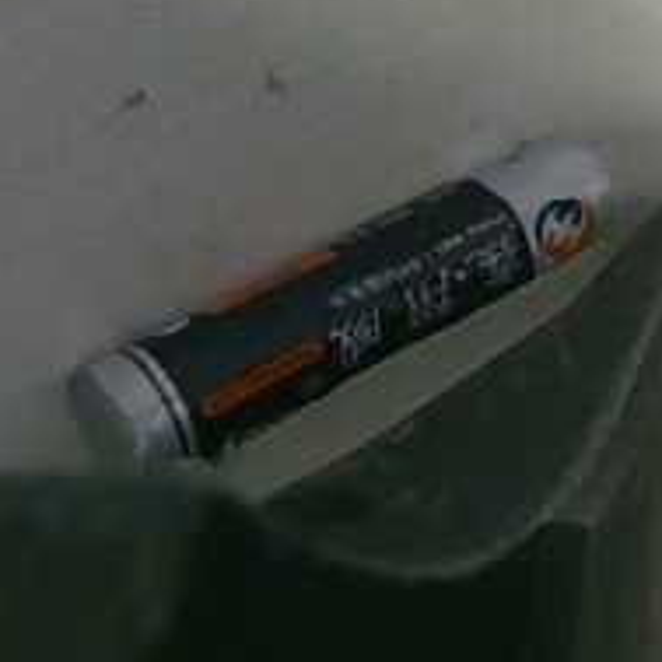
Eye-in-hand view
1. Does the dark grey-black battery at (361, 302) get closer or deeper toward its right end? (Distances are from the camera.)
deeper
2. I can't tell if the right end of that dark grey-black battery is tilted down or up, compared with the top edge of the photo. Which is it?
up
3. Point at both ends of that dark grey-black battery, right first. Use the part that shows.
(604, 170) and (90, 449)
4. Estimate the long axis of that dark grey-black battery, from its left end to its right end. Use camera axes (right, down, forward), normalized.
x=0.78, y=-0.43, z=0.45
